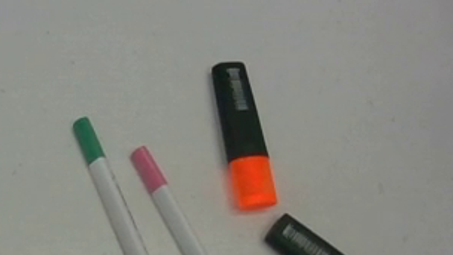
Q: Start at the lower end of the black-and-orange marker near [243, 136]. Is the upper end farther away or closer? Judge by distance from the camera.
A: farther away
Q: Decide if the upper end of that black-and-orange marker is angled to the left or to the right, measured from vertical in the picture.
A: left
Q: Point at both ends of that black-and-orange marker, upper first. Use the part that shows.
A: [224, 61] and [260, 209]
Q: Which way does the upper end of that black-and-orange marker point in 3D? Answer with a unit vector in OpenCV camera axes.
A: x=-0.23, y=-0.88, z=0.41
